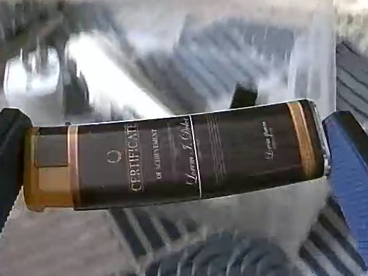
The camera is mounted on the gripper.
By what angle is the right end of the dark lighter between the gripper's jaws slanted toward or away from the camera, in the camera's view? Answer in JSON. {"direction": "away", "degrees": 2}
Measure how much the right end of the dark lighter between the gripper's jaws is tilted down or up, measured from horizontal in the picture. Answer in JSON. {"direction": "up", "degrees": 7}
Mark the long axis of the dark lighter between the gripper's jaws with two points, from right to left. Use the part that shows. (324, 137) and (21, 174)
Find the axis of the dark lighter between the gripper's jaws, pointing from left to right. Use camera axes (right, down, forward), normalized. x=0.99, y=-0.12, z=0.06
